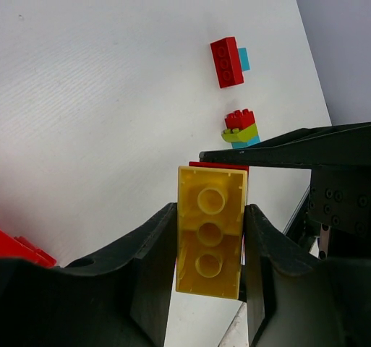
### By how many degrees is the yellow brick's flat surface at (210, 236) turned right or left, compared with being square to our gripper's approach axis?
left by 5°

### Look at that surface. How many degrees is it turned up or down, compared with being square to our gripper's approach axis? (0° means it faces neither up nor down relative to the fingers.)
up by 43°

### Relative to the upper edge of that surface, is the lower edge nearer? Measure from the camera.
no

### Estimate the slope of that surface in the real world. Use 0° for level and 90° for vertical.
50°

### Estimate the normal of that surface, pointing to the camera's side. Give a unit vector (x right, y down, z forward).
[-0.19, 0.11, -0.98]

